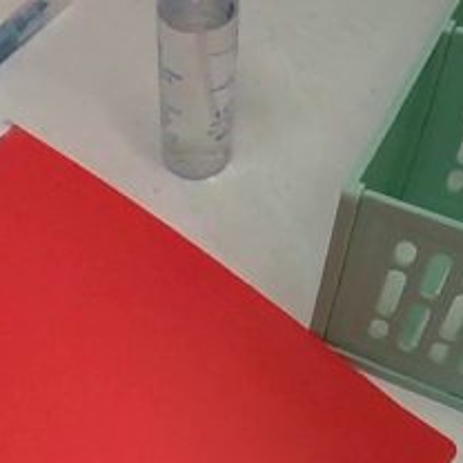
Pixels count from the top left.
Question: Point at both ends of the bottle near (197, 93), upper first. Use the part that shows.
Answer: (199, 0) and (195, 179)

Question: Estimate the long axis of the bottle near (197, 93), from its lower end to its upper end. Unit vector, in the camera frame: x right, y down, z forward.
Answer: [0.04, -0.67, -0.74]

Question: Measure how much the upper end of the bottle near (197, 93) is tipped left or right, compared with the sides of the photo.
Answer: Right by 1 deg.

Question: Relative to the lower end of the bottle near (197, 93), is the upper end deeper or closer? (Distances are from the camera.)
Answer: Closer.

